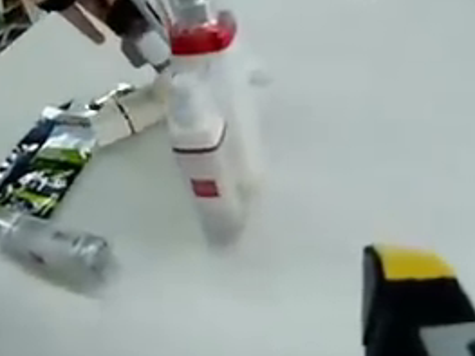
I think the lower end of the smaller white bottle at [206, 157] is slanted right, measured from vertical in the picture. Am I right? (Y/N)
Y
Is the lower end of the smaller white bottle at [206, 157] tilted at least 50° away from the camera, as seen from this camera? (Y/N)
N
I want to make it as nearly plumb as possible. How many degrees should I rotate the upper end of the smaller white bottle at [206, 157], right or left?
Turn it left by 1°.
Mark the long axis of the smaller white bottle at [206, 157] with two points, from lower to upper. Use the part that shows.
[229, 240] and [182, 73]
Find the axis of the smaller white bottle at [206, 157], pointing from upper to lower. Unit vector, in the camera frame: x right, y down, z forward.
x=0.18, y=0.75, z=0.64
